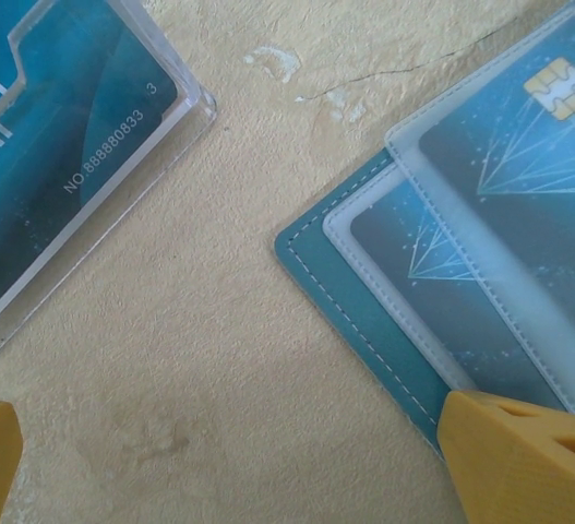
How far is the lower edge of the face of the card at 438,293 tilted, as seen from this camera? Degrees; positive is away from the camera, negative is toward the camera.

-2

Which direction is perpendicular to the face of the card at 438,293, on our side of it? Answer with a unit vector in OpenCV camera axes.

x=-0.08, y=-0.09, z=-0.99

